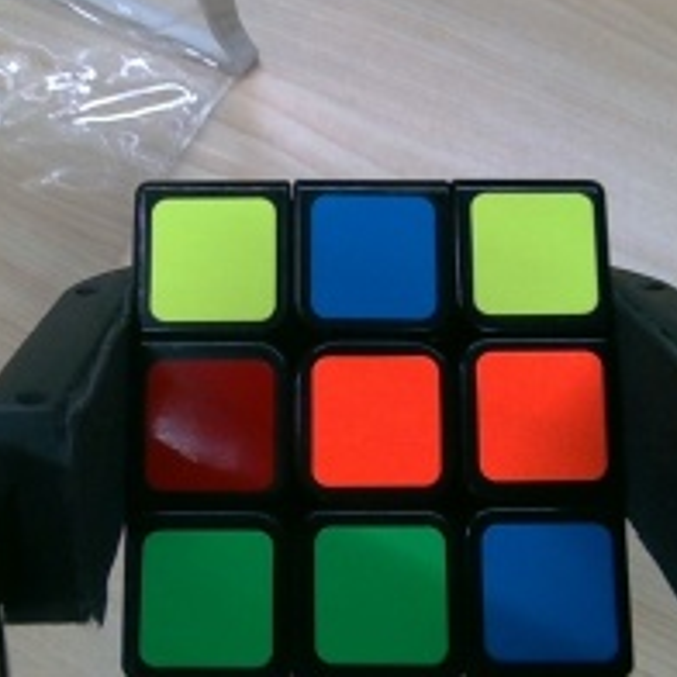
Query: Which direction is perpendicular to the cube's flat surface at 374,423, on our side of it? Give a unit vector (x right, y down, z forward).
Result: (0.05, -0.10, -0.99)
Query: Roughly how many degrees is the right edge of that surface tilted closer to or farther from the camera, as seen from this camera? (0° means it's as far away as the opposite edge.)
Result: farther by 5°
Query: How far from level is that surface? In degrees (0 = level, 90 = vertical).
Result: 6°
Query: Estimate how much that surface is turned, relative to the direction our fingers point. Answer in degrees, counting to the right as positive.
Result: -1
